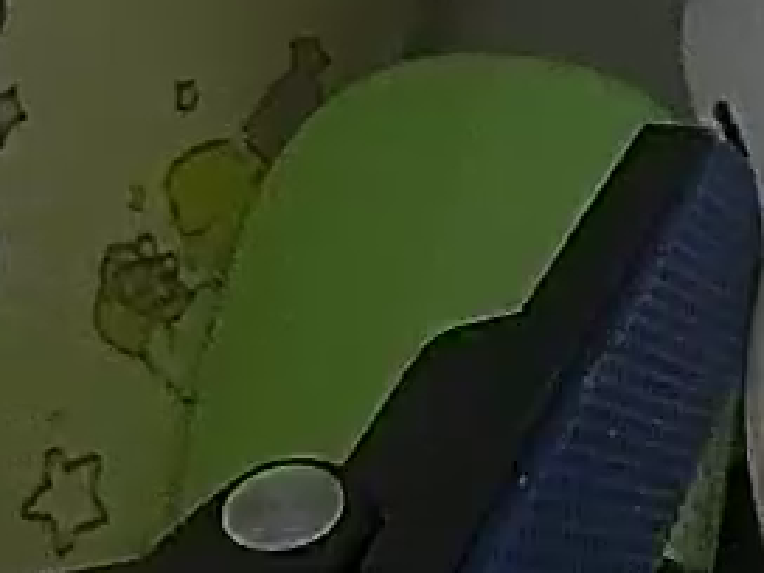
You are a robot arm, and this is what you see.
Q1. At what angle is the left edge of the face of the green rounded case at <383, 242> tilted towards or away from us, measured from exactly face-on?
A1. away by 35°

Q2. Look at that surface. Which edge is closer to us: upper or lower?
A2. lower

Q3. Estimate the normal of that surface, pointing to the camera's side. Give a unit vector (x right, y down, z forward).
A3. [-0.55, -0.29, -0.79]

